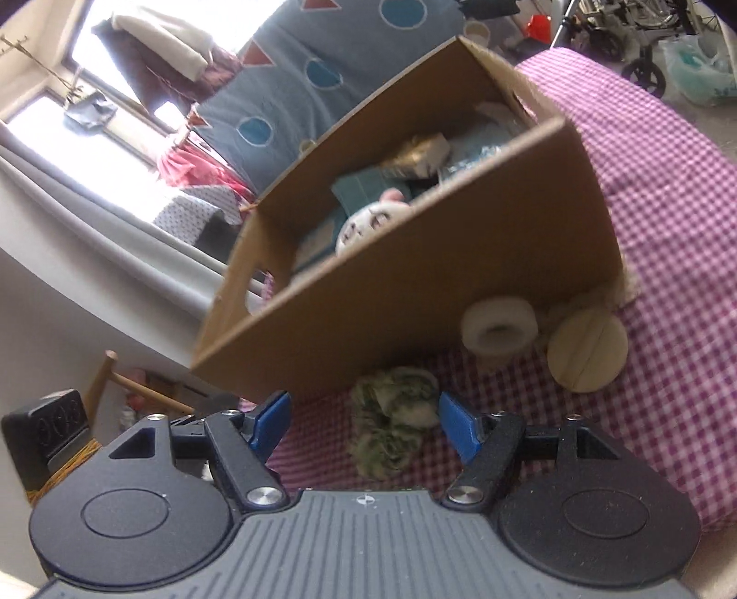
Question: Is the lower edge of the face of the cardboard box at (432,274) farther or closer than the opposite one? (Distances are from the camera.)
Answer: Farther.

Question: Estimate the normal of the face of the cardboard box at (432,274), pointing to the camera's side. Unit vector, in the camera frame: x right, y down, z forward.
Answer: x=-0.06, y=0.76, z=-0.64

